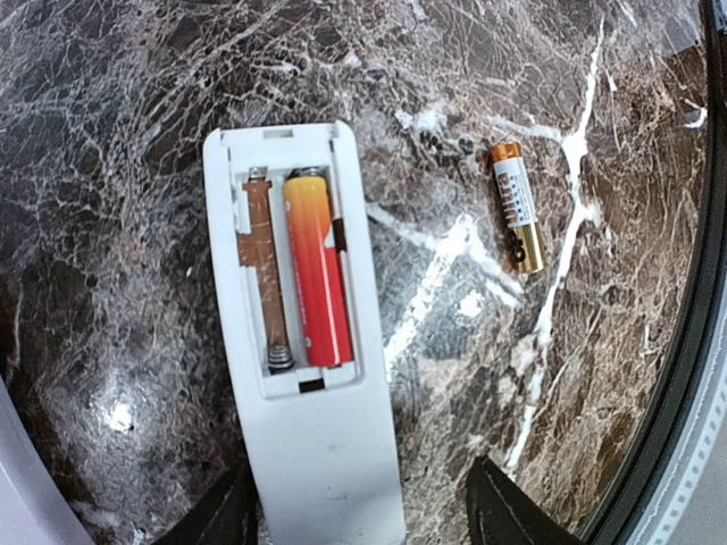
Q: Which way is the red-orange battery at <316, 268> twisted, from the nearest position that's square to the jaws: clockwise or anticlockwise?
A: anticlockwise
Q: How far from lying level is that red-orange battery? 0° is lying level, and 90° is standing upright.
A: 1°
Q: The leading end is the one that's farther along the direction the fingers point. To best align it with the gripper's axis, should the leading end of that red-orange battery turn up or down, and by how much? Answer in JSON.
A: {"turn": "down", "degrees": 67}
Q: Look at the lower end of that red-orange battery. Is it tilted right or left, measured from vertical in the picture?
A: right
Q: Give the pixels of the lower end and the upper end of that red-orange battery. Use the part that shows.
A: <333, 366> and <300, 169>
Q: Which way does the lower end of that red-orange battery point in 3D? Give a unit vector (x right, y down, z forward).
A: x=0.17, y=0.99, z=0.01
